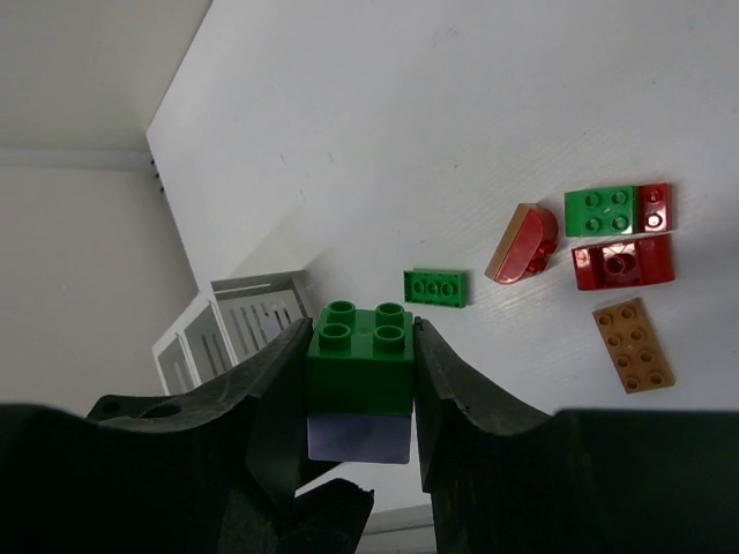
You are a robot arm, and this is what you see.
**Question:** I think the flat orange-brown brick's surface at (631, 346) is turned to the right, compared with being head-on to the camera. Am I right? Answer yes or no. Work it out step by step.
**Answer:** Normal (right, down, forward): (-0.65, 0.12, -0.75)
Result: No.

